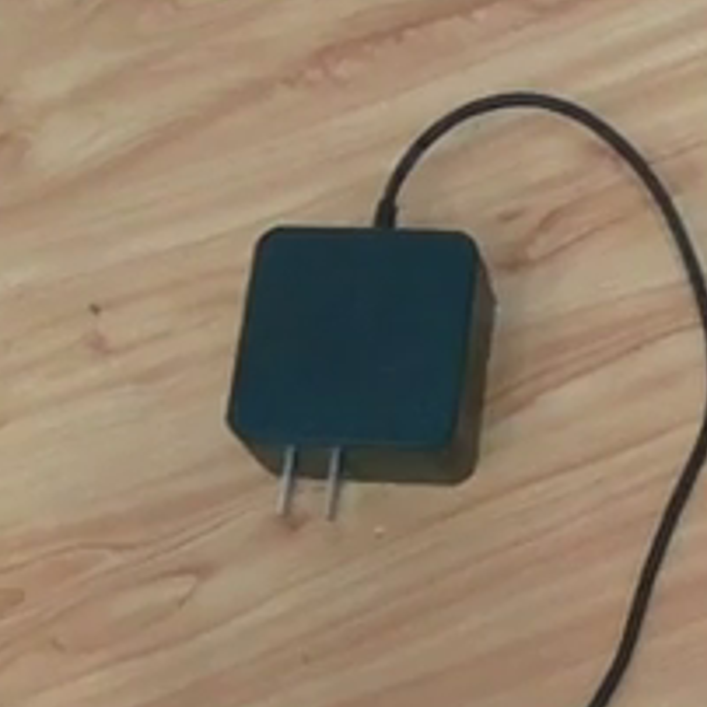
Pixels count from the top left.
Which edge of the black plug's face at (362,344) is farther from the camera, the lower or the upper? Upper
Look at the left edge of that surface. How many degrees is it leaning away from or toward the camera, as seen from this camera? 16 degrees away
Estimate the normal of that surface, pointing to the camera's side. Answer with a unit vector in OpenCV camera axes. [-0.25, -0.39, -0.88]
